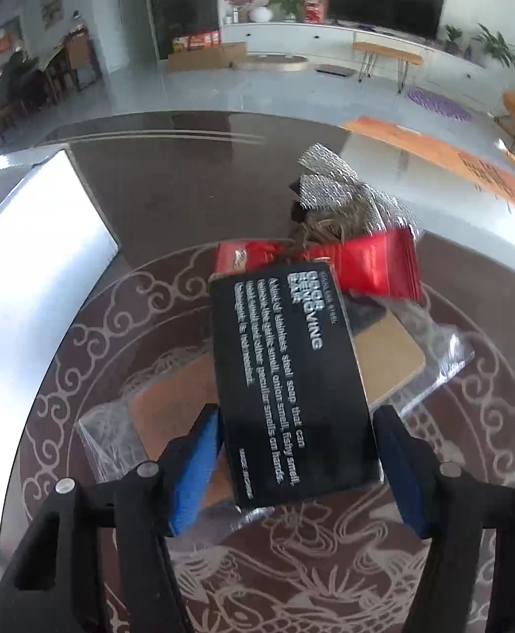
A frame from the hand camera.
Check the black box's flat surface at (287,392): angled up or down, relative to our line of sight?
Up

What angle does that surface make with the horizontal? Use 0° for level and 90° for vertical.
2 degrees

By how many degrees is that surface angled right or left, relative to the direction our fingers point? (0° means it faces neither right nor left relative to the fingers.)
0 degrees

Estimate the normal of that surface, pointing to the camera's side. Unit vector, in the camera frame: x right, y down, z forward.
(-0.11, -0.45, -0.89)

